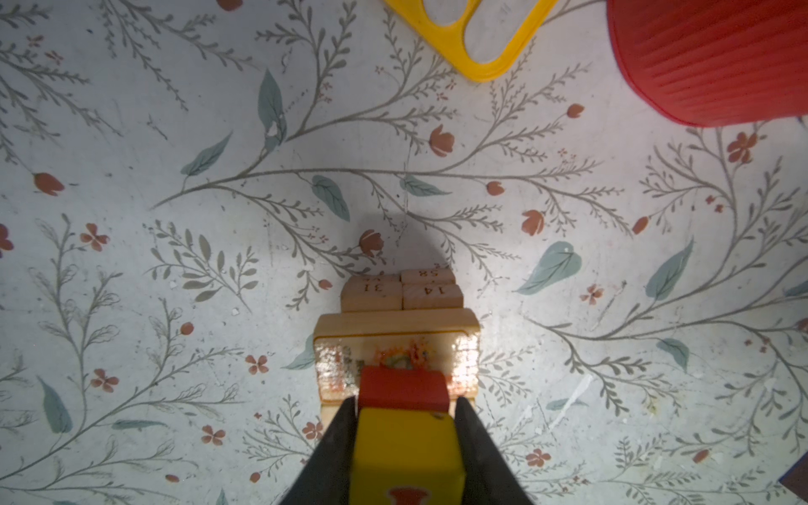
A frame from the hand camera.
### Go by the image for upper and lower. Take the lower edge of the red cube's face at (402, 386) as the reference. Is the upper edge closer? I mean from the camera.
Nope

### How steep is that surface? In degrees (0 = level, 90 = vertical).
89°

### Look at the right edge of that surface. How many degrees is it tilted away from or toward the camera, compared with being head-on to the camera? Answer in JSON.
{"direction": "away", "degrees": 6}

